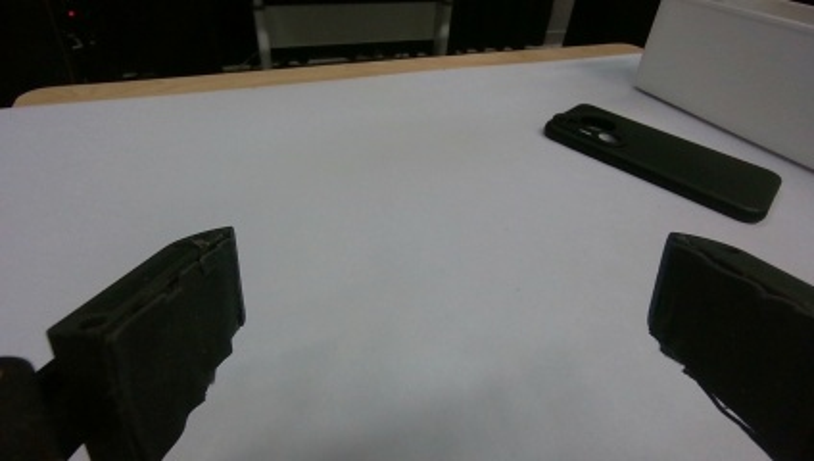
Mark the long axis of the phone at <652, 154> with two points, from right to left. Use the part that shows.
<775, 202> and <551, 113>
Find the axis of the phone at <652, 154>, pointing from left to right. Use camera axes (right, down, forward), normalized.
(0.74, 0.48, -0.47)
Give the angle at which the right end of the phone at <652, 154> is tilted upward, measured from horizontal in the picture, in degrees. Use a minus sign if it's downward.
-22
